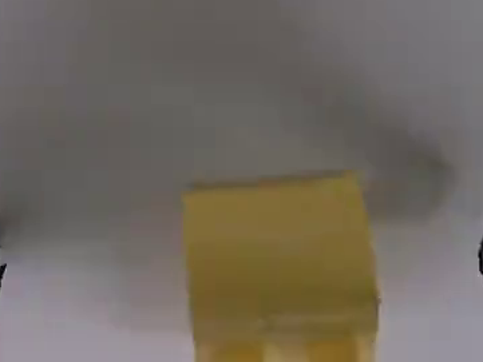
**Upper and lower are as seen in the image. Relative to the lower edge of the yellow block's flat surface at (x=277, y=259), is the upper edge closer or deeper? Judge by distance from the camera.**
Deeper

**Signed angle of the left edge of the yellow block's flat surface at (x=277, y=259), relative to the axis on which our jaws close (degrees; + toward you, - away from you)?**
1

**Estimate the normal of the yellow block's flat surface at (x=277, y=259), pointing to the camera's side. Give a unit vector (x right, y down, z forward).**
x=0.01, y=-0.31, z=-0.95

